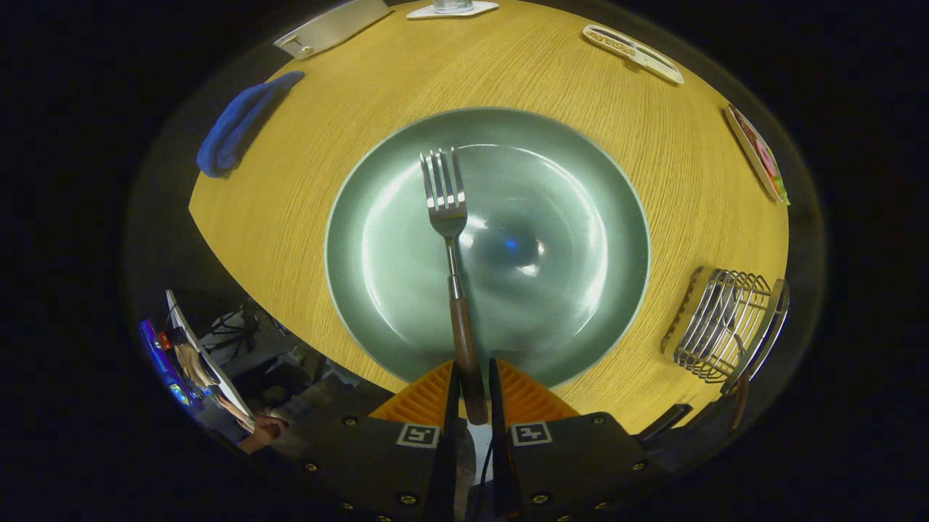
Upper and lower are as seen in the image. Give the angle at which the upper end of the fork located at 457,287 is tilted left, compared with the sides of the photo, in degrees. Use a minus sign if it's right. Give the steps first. Ends: upper 440,149; lower 479,425
Result: 8
